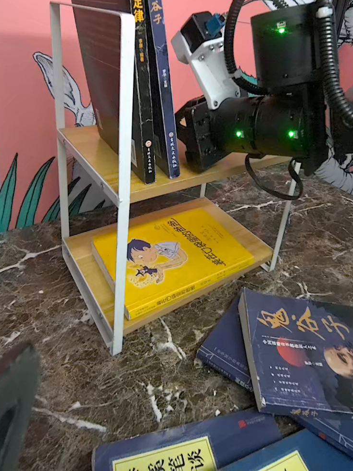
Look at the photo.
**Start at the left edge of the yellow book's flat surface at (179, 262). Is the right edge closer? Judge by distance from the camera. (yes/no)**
No

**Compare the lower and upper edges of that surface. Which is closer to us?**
Lower

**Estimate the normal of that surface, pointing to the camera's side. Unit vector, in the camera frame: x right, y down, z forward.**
(0.09, -0.79, -0.61)

